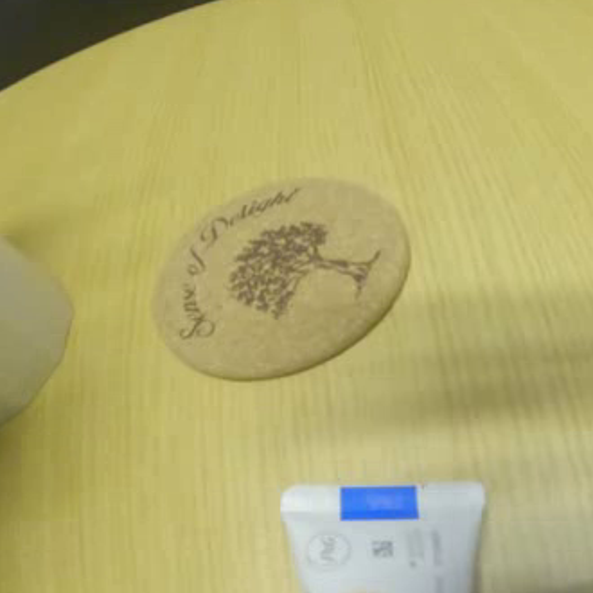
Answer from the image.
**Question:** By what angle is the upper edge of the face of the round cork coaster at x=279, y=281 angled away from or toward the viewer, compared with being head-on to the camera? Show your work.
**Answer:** Normal (right, down, forward): (-0.31, -0.55, -0.77)
Result: Away from the viewer by 38 degrees

